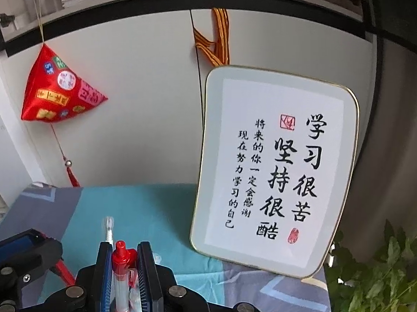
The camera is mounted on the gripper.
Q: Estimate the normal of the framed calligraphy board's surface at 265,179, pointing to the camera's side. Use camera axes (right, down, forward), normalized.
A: [-0.20, 0.12, -0.97]
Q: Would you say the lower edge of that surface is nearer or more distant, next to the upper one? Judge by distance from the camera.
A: More distant.
